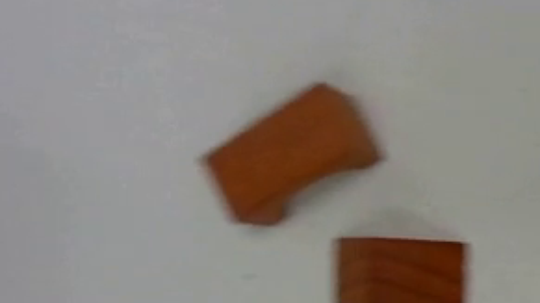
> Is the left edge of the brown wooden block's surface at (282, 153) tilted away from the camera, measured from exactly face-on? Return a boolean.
True
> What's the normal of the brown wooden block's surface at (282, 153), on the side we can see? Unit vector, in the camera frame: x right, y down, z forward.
(-0.50, -0.11, -0.86)
